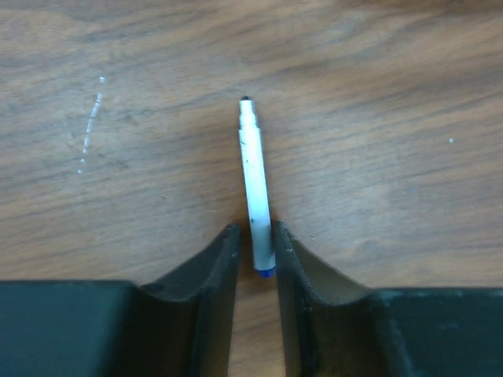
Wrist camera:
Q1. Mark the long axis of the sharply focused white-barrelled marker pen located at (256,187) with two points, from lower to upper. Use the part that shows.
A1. (266,277) and (245,96)

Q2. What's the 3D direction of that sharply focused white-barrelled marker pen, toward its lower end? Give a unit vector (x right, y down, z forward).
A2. x=0.12, y=0.98, z=0.16

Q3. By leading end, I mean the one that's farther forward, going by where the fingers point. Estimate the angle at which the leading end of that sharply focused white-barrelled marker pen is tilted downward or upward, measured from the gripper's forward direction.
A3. 50 deg up

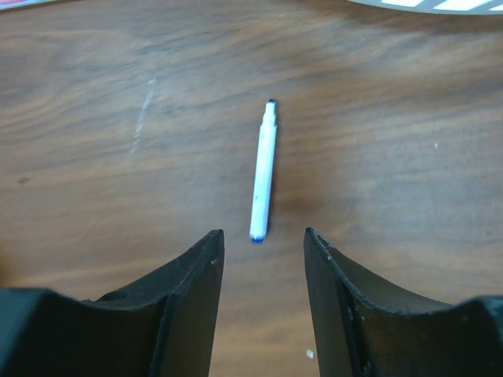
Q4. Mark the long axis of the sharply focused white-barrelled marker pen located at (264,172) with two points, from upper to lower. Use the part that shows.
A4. (270,99) and (257,243)

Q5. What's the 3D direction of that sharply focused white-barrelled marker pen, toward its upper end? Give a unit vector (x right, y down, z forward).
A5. x=0.08, y=-0.97, z=-0.22

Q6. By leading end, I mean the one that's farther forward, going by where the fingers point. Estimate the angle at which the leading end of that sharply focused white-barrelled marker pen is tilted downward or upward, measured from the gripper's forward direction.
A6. 54 deg up

